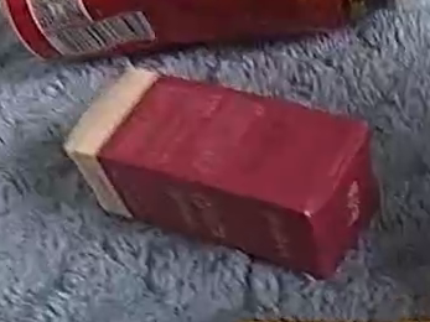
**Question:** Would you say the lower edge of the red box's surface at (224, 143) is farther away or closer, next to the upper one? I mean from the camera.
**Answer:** closer

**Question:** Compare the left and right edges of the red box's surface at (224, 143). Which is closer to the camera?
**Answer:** right

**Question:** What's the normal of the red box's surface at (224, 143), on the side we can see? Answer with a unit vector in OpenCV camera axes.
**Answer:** [-0.26, -0.61, -0.75]

